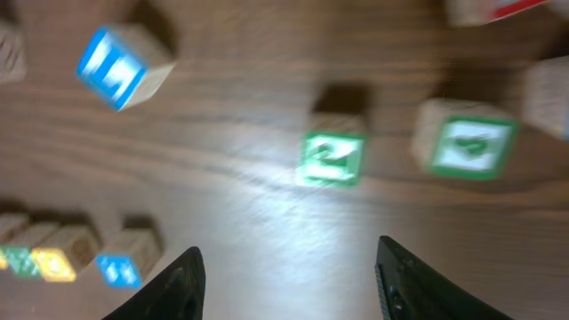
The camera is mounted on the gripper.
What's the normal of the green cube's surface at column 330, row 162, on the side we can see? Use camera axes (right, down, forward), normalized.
x=-0.15, y=0.43, z=-0.89
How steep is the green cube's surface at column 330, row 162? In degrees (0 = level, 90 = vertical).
1 deg.
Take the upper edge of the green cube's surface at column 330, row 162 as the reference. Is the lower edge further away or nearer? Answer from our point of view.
Further away.
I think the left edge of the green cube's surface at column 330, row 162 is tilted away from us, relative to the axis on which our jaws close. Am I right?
Yes.
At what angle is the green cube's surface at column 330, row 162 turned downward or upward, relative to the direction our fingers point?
Down by 1 deg.
